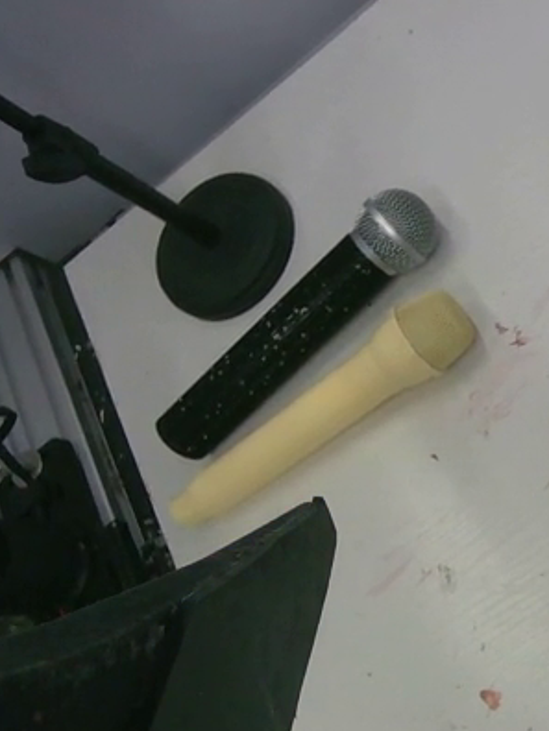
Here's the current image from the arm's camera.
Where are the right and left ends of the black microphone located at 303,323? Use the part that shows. 427,206 and 172,449
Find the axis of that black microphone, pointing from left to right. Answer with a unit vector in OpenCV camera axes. (0.65, -0.66, -0.37)
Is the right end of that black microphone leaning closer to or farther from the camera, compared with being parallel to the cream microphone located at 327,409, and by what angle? farther from the camera by 7 deg
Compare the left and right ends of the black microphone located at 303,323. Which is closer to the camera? the right end
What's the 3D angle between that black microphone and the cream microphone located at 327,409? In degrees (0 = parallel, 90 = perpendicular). 9 deg
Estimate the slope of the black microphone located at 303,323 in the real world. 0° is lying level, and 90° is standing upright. 3 deg
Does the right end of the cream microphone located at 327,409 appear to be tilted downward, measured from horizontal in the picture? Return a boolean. false
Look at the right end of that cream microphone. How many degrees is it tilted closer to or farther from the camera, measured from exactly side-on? closer to the camera by 29 deg
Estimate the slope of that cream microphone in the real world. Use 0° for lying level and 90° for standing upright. 5 deg
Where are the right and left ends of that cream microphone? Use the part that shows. 464,310 and 176,520
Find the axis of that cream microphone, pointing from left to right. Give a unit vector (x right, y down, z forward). (0.68, -0.56, -0.48)
